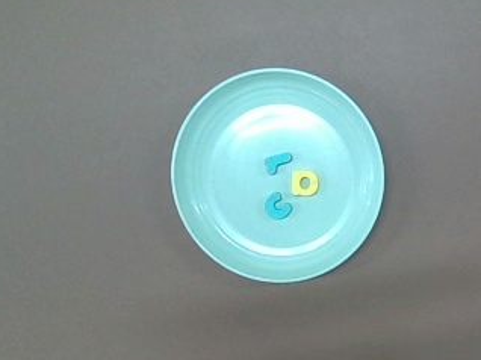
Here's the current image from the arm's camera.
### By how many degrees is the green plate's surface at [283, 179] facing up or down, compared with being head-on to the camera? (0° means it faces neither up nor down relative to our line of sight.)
3° down

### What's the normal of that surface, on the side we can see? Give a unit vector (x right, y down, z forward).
x=-0.16, y=0.05, z=-0.99

